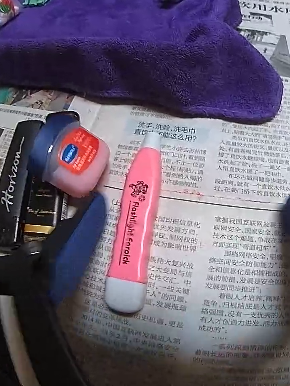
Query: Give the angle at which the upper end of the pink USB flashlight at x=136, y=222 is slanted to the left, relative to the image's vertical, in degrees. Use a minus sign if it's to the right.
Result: -10
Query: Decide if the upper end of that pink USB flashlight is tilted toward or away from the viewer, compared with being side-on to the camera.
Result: away
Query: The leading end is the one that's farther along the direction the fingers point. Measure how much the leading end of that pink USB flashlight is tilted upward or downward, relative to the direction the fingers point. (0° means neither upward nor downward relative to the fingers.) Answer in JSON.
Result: {"direction": "up", "degrees": 38}
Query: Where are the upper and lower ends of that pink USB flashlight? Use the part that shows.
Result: x=154, y=132 and x=122, y=312
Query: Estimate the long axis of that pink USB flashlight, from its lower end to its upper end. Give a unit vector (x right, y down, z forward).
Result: x=0.18, y=-0.92, z=0.35
